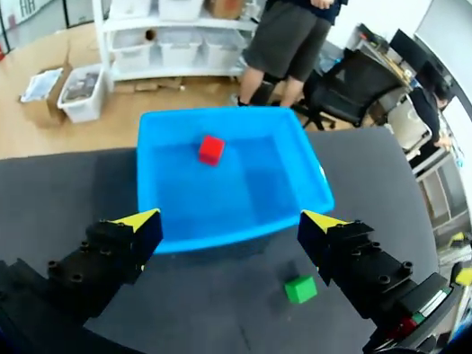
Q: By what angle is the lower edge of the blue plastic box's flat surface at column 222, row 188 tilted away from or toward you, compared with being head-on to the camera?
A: 19° toward me.
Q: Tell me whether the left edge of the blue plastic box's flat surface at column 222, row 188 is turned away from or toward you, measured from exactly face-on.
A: Toward me.
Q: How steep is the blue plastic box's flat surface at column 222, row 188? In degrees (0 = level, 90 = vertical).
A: 1°.
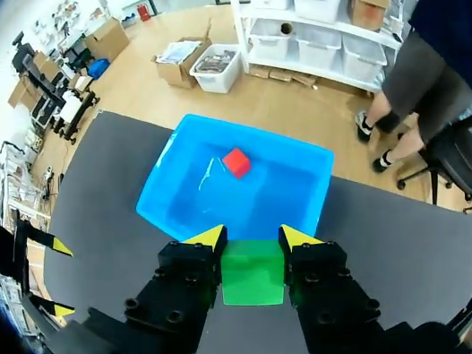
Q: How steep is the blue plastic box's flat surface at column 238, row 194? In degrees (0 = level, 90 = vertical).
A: 1°.
